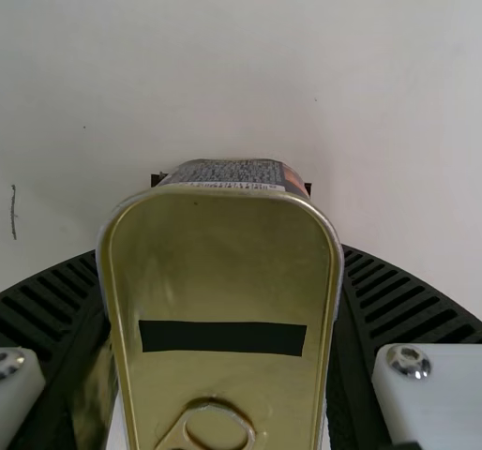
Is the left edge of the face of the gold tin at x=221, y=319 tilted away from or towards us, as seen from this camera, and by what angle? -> 5° away
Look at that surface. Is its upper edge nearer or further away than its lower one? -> nearer
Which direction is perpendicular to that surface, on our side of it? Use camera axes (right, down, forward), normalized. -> (-0.03, 0.29, -0.96)
